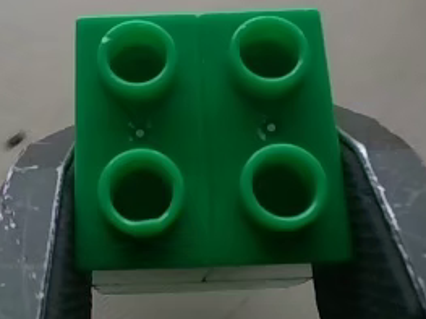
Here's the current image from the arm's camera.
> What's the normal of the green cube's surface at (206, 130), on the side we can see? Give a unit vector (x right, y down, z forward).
[0.06, -0.20, -0.98]
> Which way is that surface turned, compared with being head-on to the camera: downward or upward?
Upward.
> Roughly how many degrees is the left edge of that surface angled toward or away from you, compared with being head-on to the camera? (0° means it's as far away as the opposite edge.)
Toward me by 3°.
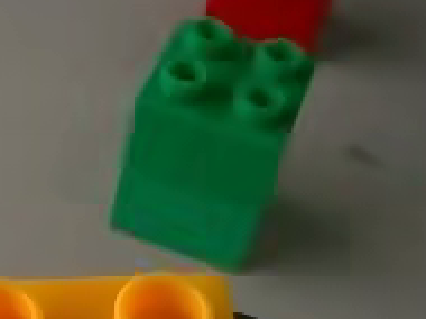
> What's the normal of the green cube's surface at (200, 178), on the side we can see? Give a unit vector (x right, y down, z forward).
[-0.19, 0.47, -0.86]
